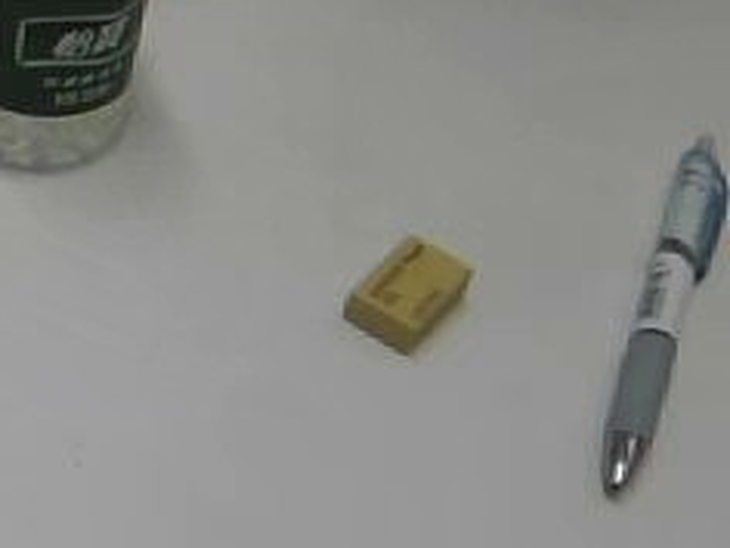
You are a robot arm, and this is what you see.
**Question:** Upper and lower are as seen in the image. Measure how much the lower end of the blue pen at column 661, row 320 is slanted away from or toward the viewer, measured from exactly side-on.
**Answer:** 47 degrees toward

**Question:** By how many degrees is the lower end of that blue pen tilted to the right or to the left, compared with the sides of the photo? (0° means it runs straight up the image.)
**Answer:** 17 degrees left

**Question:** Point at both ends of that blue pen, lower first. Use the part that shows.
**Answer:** column 608, row 496 and column 715, row 138

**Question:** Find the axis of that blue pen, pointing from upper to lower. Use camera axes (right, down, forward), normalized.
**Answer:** [-0.28, 0.65, -0.71]

